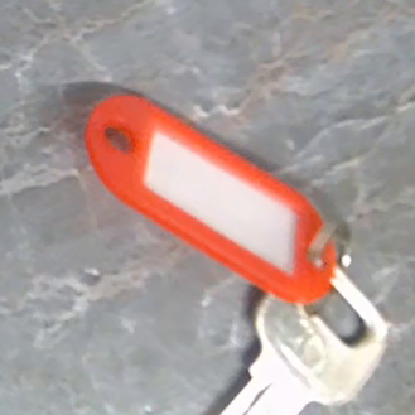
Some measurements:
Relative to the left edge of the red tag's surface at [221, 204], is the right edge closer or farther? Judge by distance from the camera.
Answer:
farther
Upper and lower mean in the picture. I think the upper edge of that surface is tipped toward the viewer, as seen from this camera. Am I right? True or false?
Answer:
false
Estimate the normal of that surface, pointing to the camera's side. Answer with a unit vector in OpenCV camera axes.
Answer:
[0.53, -0.29, -0.80]
